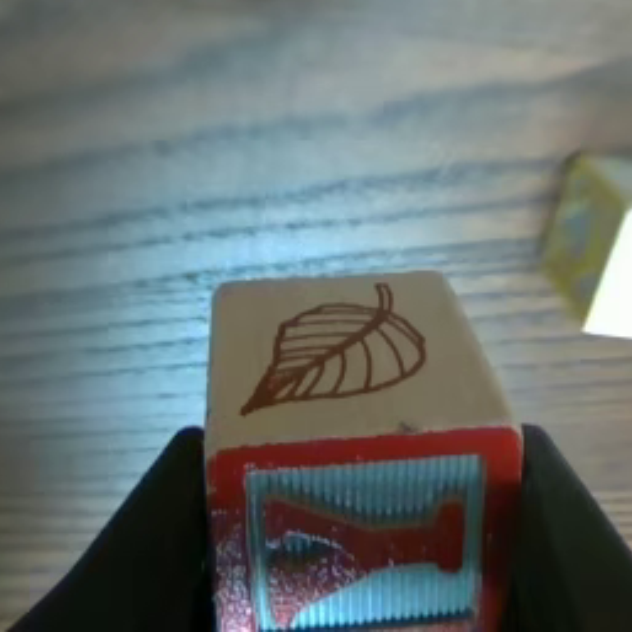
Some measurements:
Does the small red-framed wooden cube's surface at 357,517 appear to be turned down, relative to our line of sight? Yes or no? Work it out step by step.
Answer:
Normal (right, down, forward): x=0.05, y=0.42, z=-0.91
Result: Yes
